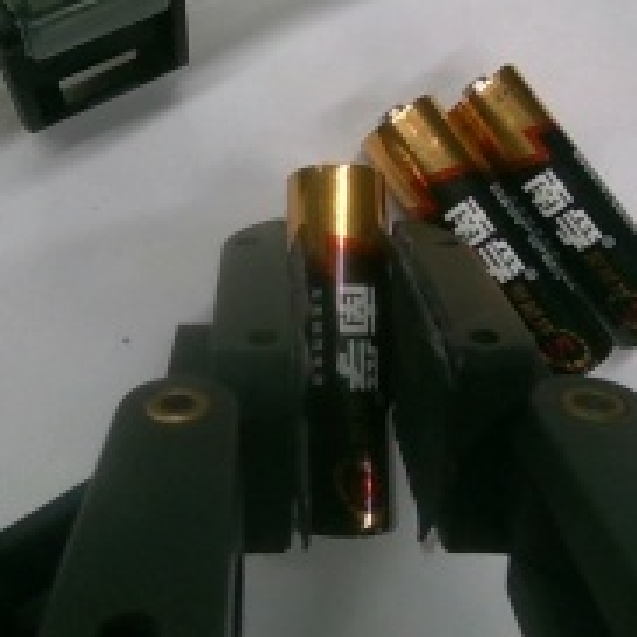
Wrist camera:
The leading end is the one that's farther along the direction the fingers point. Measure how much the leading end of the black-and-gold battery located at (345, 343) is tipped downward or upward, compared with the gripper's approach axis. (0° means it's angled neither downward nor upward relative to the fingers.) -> 59° up
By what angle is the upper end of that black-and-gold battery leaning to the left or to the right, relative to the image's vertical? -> 4° left
